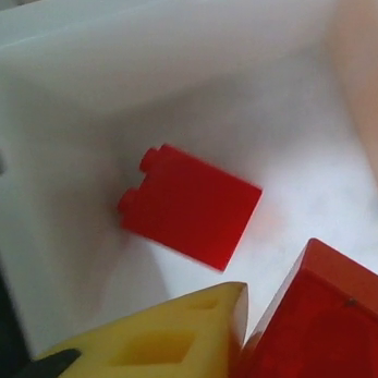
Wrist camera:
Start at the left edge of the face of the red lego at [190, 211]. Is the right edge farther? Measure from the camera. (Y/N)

N

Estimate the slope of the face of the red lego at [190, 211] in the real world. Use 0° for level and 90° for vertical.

2 degrees.

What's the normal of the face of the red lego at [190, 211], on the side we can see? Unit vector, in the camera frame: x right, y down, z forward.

(-0.18, 0.03, -0.98)

